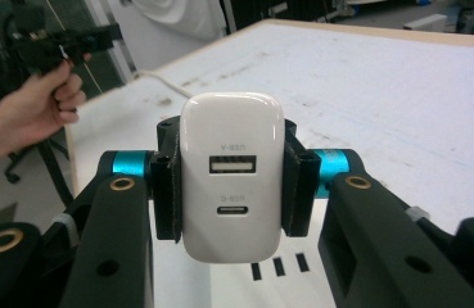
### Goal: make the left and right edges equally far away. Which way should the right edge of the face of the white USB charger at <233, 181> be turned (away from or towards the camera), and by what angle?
turn it 4° towards the camera

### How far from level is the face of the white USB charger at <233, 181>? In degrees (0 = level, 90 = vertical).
60°

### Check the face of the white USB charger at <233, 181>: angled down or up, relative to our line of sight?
down

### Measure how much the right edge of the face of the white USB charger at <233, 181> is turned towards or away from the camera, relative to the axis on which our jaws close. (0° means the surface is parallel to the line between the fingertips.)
3° towards the camera

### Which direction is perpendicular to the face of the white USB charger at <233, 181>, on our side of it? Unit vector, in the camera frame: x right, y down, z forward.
x=0.09, y=0.12, z=-0.99

